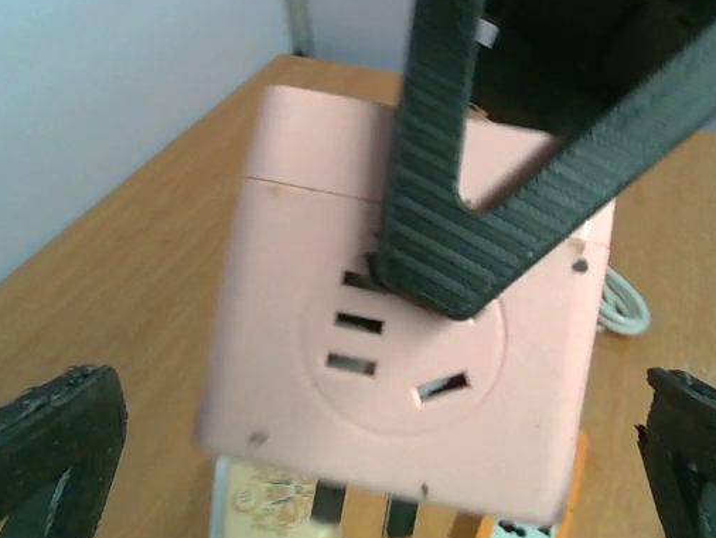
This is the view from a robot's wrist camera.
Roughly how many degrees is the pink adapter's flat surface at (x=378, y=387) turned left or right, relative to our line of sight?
7 degrees left.

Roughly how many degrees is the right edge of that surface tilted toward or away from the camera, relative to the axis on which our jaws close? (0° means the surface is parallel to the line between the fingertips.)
6 degrees toward the camera.

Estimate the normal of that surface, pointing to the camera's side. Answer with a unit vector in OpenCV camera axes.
x=-0.15, y=0.03, z=-0.99

